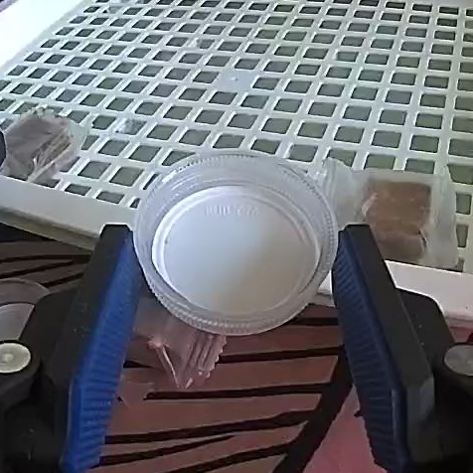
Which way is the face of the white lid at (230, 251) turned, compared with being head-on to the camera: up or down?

Up

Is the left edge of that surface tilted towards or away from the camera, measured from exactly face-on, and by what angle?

2 degrees towards the camera

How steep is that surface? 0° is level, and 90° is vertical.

21 degrees

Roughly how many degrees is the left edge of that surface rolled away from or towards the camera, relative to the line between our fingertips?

1 degree towards the camera

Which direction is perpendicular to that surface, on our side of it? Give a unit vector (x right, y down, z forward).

[0.03, -0.42, -0.91]

